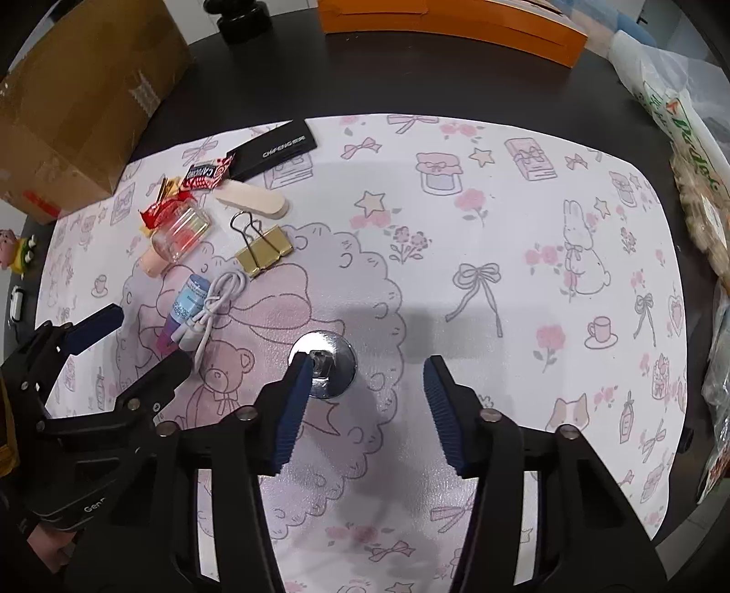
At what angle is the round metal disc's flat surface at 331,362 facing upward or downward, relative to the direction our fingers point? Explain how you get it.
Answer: Normal (right, down, forward): x=-0.06, y=-0.22, z=-0.97
Fingers: x=0.00, y=-0.28, z=0.96
Result: 29 degrees upward
